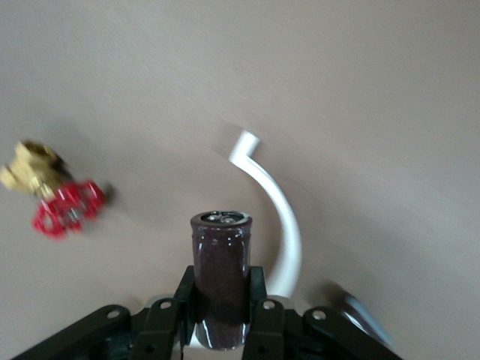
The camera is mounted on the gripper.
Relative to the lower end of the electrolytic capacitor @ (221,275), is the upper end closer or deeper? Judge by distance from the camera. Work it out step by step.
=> Ends: upper (219,210); lower (223,349)
Axis, lower to upper (right, down, forward): (-0.02, -0.99, -0.10)
Result: closer
